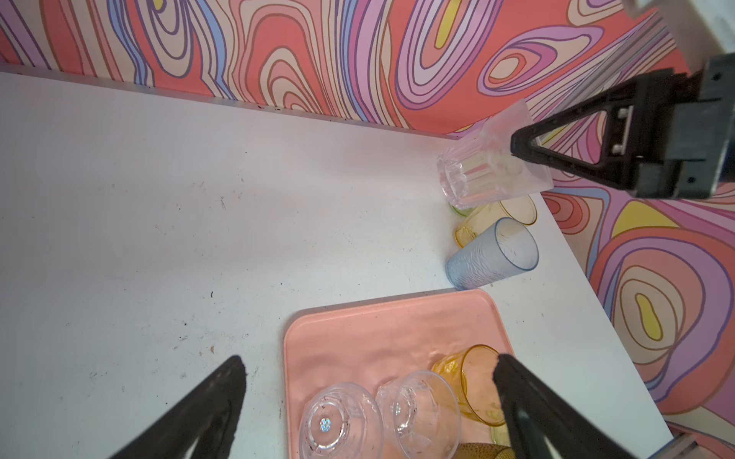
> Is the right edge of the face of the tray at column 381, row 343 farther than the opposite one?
yes
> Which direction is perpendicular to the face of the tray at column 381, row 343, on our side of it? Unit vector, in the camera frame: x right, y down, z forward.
x=0.34, y=-0.47, z=-0.82
